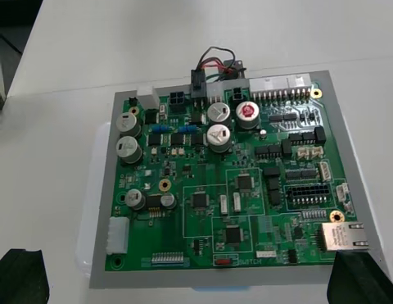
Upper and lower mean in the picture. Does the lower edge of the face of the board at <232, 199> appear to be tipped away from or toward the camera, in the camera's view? Toward the camera
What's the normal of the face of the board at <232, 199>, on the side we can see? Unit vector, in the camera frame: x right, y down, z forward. [-0.16, -0.38, -0.91]
